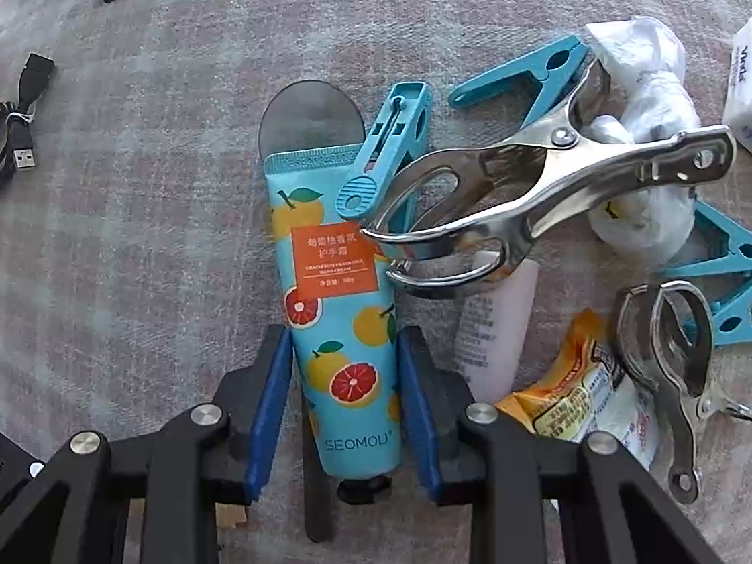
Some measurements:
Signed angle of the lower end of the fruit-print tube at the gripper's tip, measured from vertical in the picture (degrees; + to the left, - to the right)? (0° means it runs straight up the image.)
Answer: -14
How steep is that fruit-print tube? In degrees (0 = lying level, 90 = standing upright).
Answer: 0 deg.
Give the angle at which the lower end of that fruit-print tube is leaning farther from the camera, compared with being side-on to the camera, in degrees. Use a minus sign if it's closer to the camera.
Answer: 0
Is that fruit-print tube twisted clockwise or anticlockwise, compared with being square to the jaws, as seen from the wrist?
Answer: Anticlockwise.
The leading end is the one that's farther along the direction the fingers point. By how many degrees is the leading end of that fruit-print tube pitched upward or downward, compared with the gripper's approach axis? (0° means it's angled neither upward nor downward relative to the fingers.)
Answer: 64 deg upward.
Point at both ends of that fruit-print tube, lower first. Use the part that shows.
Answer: (376, 476) and (292, 149)
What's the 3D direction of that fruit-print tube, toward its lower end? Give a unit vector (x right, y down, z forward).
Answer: x=0.26, y=0.97, z=-0.05
